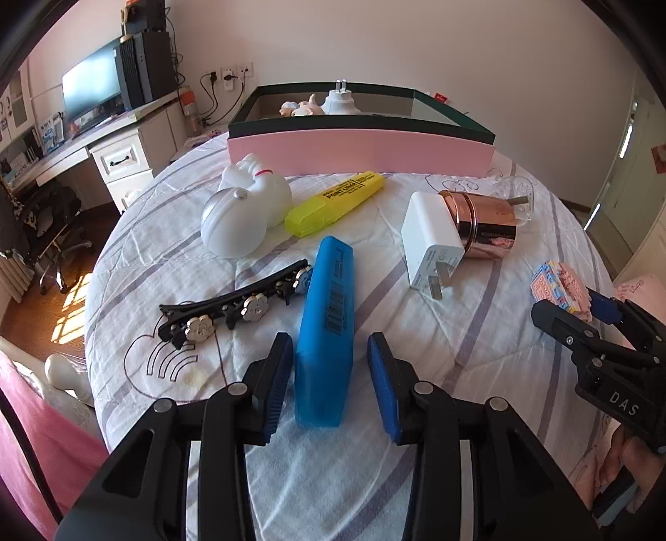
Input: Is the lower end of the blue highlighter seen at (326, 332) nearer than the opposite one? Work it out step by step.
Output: Ends: lower (318, 427); upper (334, 236)
Axis, upper to lower (right, down, forward): x=-0.06, y=0.75, z=-0.66
Result: yes
